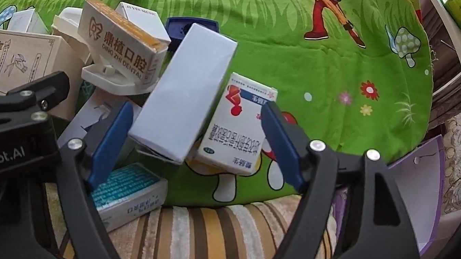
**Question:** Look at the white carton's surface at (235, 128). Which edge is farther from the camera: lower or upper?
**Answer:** Upper.

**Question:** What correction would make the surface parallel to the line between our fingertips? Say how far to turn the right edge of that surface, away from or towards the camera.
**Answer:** Turn it towards the camera by 5 degrees.

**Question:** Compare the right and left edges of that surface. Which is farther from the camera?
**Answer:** Right.

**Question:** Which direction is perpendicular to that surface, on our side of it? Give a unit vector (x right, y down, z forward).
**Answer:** [0.24, -0.17, -0.96]

